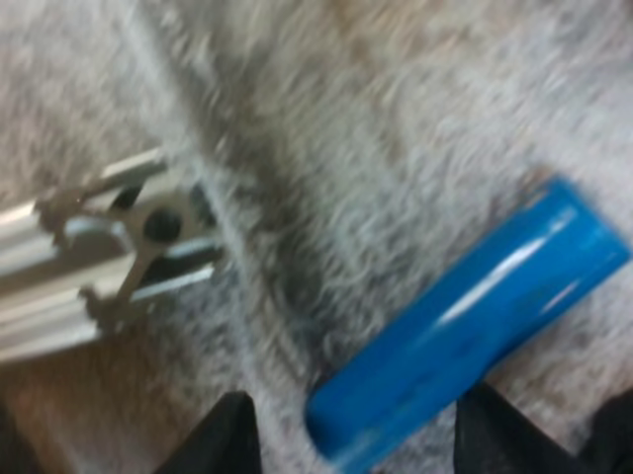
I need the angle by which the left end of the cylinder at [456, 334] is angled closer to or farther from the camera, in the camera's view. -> 16 deg farther
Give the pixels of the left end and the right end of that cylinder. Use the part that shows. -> [320, 451] and [599, 212]
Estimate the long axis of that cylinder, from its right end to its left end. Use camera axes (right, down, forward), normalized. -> [-0.66, 0.68, 0.31]
